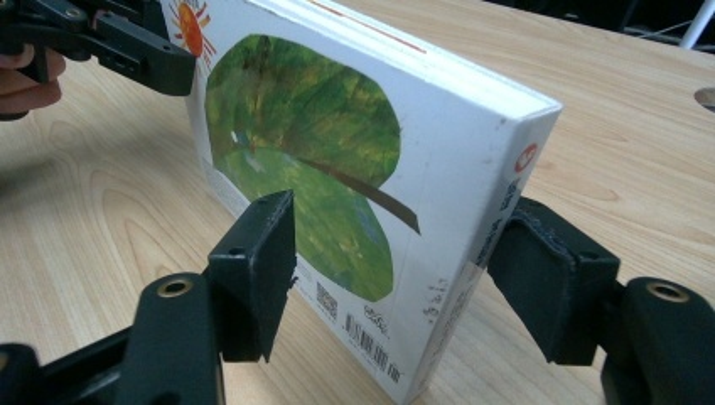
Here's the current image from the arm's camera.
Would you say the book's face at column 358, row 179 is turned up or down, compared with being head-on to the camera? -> down
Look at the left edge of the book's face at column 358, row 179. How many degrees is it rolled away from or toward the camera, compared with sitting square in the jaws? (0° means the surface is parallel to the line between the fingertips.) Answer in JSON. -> {"direction": "away", "degrees": 47}
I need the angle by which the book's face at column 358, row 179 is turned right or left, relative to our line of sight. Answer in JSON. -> {"direction": "left", "degrees": 50}
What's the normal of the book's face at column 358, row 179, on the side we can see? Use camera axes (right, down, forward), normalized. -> (-0.73, 0.33, -0.59)
